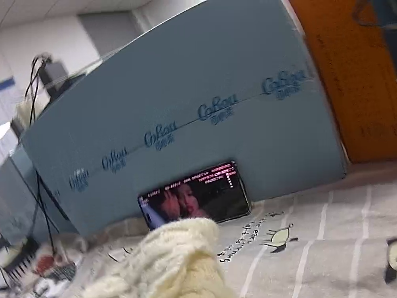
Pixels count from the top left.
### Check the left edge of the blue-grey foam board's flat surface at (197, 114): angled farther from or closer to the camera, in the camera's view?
farther

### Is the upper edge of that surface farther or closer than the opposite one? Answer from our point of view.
closer

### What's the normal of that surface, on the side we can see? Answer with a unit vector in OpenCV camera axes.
[-0.28, 0.29, -0.92]

